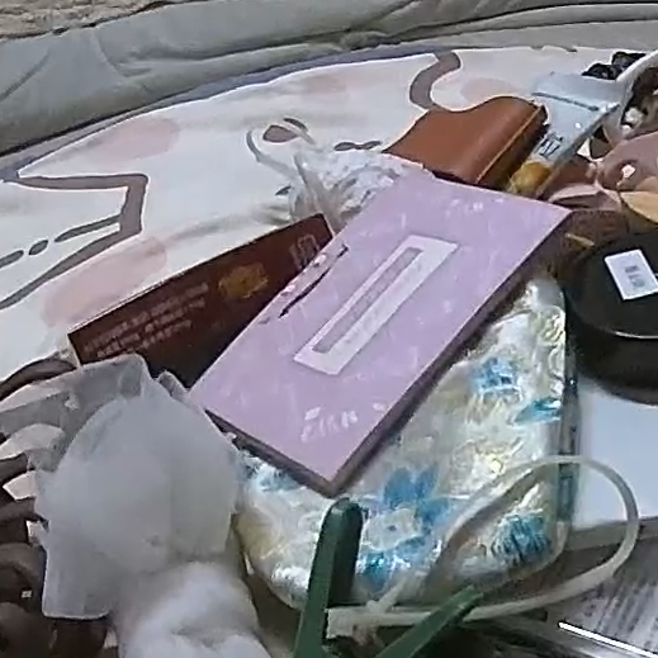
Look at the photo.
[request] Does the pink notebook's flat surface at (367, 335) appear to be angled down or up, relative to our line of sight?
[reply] Up
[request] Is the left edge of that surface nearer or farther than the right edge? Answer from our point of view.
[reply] Farther
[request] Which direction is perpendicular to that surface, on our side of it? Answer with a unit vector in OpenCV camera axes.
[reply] (-0.44, -0.68, -0.59)
